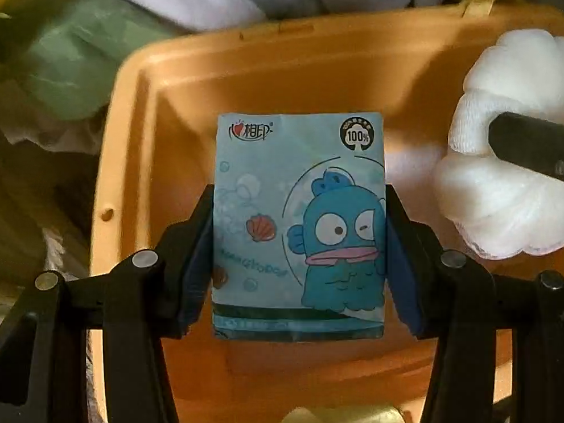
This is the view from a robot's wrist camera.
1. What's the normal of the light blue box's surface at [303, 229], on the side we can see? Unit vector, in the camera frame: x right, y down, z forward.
x=-0.03, y=0.02, z=-1.00
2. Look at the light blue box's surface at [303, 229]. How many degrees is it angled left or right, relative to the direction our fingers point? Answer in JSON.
{"direction": "none", "degrees": 0}
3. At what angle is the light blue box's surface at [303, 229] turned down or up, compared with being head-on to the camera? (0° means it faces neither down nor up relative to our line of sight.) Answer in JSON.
{"direction": "down", "degrees": 4}
